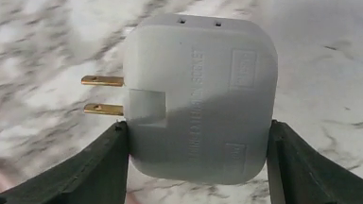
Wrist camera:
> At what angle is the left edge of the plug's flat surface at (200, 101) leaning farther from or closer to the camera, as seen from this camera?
7 degrees farther from the camera
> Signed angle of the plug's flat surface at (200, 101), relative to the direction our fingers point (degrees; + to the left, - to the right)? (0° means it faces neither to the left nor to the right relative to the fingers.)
4
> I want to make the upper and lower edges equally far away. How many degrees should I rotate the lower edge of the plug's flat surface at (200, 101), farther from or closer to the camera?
turn it 24 degrees closer to the camera
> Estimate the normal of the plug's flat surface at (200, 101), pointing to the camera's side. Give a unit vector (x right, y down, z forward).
[-0.16, 0.41, -0.90]
